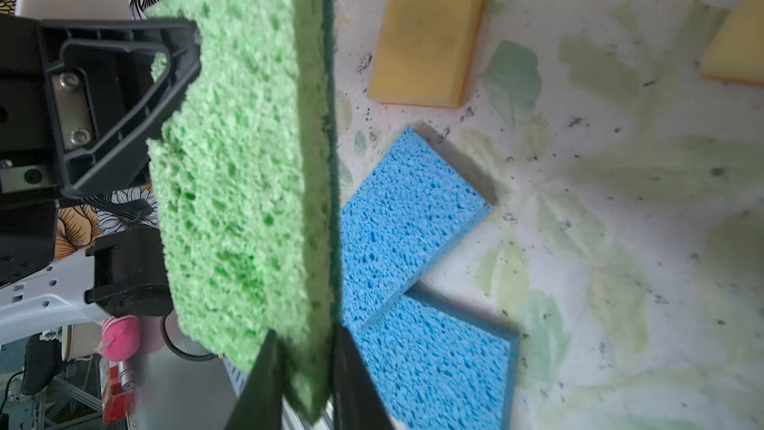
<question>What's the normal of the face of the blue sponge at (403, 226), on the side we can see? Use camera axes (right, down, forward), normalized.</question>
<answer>[-0.56, -0.15, -0.81]</answer>
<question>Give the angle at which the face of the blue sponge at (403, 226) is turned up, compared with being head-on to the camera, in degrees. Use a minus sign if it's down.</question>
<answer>9</answer>
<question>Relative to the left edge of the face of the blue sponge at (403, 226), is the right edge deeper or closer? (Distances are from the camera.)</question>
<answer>Closer.</answer>
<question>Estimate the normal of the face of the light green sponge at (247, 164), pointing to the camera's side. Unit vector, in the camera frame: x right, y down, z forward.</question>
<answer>[-0.43, 0.26, -0.86]</answer>
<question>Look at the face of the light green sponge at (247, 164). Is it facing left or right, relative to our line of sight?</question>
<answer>Left.</answer>
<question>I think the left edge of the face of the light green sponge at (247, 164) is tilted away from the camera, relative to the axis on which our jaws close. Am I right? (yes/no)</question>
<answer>Yes.</answer>
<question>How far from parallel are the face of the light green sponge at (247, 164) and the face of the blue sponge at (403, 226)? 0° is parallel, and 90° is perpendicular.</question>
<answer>25°.</answer>
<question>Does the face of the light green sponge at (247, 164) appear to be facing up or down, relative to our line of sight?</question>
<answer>Down.</answer>
